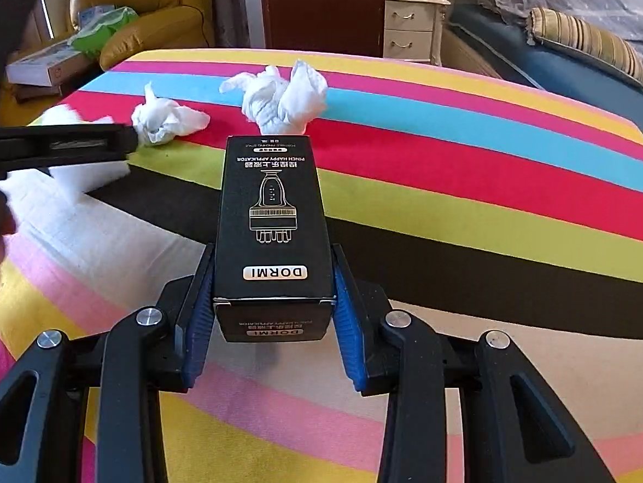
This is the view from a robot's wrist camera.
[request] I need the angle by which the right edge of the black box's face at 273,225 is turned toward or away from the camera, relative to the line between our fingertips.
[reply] 0 degrees
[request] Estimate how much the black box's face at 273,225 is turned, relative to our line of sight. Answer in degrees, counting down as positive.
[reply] -36
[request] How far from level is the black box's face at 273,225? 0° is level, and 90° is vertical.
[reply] 9 degrees
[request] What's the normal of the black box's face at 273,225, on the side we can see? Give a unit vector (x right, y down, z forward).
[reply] [0.12, -0.55, -0.83]
